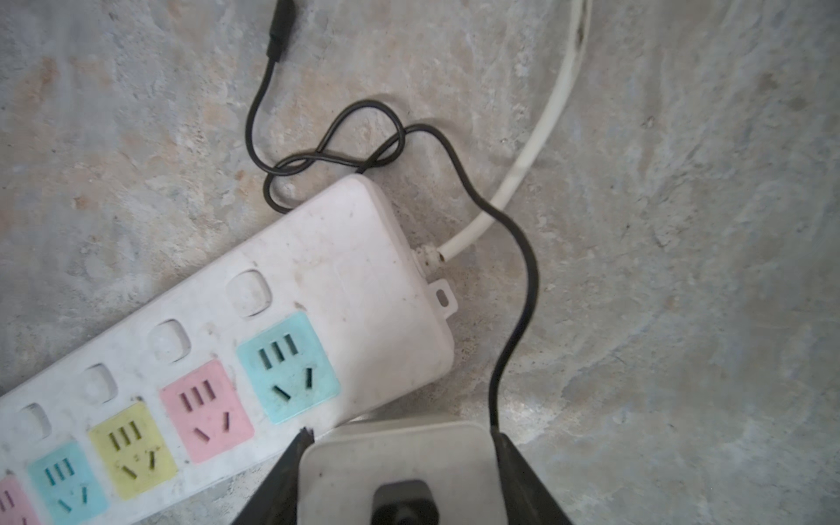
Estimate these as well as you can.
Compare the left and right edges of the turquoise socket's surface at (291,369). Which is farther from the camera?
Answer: Left
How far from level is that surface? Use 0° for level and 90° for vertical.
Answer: 1 deg
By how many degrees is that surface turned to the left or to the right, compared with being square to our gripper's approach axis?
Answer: Left by 10 deg
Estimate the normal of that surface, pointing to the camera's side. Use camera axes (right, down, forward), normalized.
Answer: (-0.10, 0.04, -0.99)
